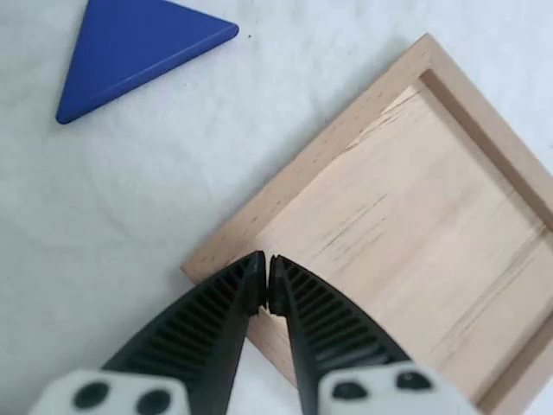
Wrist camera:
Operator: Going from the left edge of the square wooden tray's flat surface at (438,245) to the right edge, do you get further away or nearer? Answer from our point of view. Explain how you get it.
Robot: Normal (right, down, forward): (0.15, -0.03, -0.99)
Result: further away
